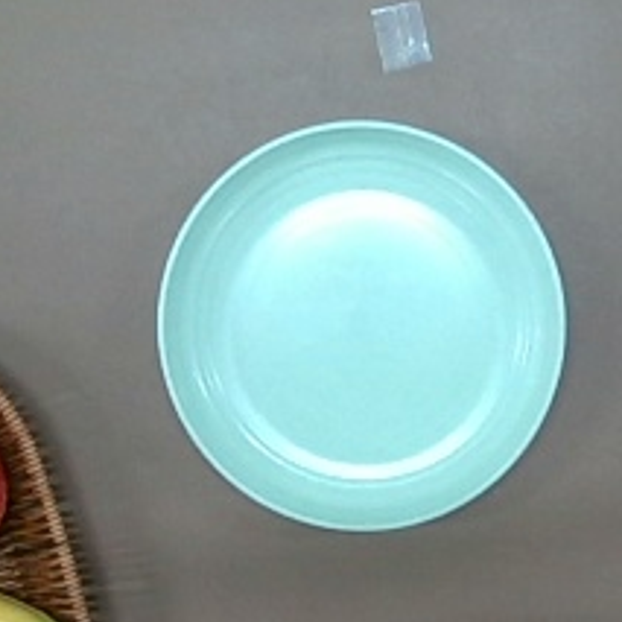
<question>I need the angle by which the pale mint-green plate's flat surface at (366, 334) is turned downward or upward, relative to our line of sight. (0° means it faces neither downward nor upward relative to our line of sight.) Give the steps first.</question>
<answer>Normal (right, down, forward): (-0.09, 0.02, -1.00)
Result: Downward by 2 degrees.</answer>
